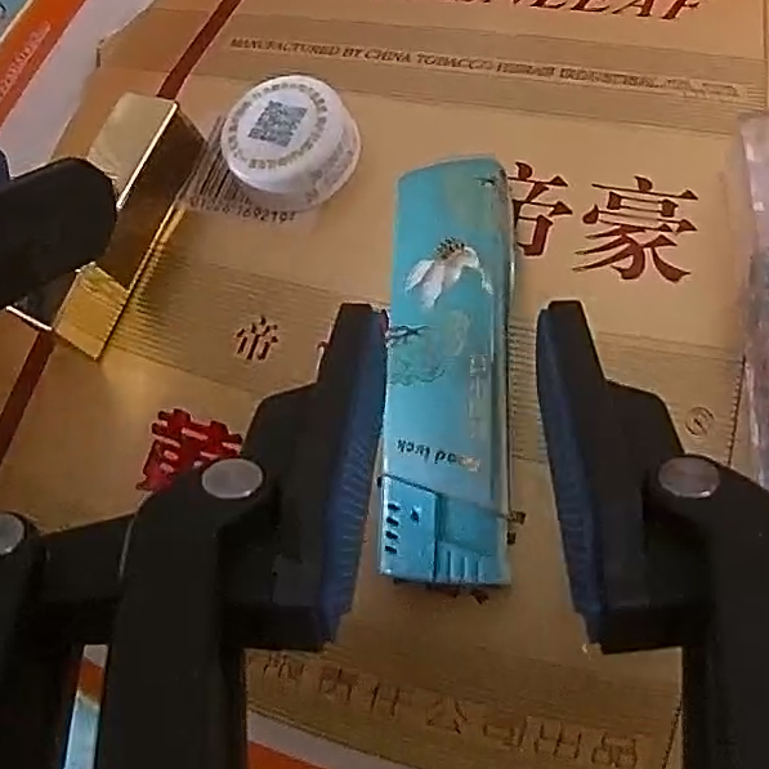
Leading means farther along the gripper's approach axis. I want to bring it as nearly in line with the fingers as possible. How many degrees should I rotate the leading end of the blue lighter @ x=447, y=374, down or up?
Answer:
Turn it 39 degrees down
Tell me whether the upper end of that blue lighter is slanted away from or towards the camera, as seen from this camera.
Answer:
Away
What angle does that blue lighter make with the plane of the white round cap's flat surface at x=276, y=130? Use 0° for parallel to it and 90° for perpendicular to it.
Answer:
0 degrees
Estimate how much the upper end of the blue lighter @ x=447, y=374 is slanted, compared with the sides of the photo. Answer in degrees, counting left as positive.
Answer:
0
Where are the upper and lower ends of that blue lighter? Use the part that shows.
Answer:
x=446, y=156 and x=448, y=591
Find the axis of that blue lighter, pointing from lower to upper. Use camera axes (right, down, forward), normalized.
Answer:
x=0.03, y=-0.95, z=0.30
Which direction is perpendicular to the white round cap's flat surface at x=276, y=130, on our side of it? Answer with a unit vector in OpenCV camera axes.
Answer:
x=-0.25, y=-0.30, z=-0.92
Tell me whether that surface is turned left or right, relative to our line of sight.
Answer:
Left
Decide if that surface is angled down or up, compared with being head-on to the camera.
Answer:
Up
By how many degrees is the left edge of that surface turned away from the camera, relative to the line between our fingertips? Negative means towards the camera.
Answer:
9
